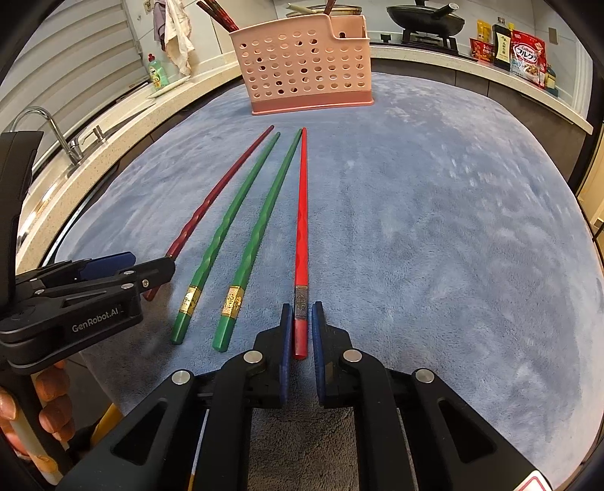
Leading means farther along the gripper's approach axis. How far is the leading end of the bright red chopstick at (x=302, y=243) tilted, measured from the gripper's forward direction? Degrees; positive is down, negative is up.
-40

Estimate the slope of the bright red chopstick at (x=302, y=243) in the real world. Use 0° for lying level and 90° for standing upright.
1 deg

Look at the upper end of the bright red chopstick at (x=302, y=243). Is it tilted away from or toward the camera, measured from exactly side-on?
away from the camera

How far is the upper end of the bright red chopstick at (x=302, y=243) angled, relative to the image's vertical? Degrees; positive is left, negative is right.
-1

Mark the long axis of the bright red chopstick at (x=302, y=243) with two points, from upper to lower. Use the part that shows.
(x=304, y=127) and (x=300, y=359)

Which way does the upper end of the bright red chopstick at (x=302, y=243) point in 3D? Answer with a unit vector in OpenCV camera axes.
x=0.02, y=-0.80, z=0.60

